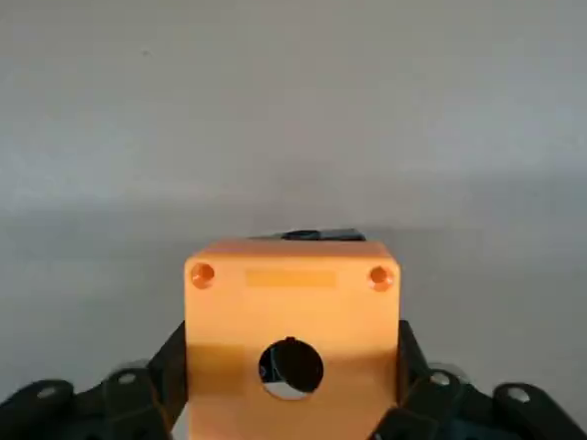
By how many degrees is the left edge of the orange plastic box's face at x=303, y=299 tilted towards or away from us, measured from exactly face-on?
away from us by 3 degrees
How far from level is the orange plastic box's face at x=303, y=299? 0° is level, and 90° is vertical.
2 degrees
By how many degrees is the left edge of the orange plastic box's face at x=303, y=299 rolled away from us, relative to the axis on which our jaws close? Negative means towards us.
0
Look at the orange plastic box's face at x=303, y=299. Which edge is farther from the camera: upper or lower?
the lower edge
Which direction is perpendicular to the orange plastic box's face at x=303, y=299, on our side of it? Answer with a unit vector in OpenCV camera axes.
x=-0.08, y=0.08, z=-0.99
